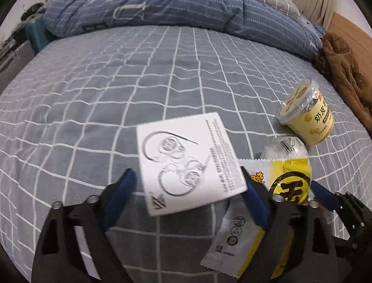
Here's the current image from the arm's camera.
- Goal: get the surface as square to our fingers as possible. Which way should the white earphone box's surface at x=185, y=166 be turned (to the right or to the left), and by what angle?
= turn it left by 1 deg
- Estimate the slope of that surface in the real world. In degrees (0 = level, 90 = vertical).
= 9 deg
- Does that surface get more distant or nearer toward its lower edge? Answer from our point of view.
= nearer
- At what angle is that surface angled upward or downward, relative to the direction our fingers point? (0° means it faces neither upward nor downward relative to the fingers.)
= up by 44 deg
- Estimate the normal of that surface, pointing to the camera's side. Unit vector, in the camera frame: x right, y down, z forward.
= [0.03, -0.42, -0.90]
